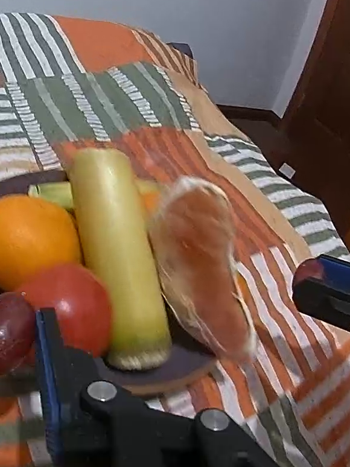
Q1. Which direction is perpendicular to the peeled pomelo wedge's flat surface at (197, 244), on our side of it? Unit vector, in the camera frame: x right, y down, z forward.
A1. x=-0.36, y=0.47, z=-0.81

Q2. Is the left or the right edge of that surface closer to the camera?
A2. The right edge

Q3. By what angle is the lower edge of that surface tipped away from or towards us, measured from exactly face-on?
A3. 31° away from us

